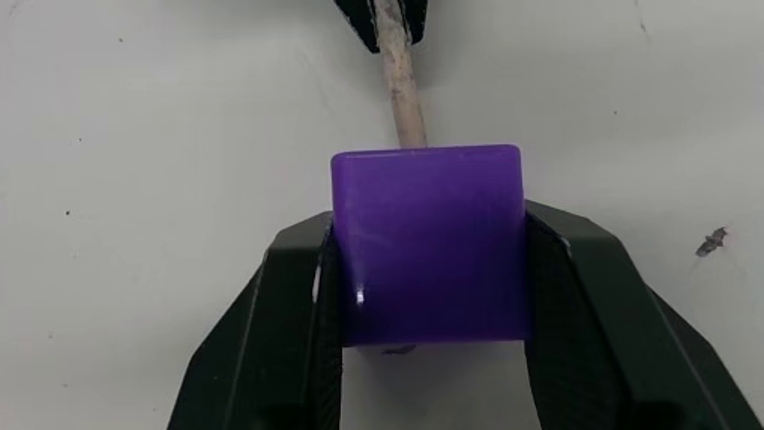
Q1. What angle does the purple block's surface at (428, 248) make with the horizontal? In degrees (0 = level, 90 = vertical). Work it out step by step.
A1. Normal (right, down, forward): [-0.03, -0.09, -1.00]
Up: [-0.02, -0.22, -0.98]
Result: 7°

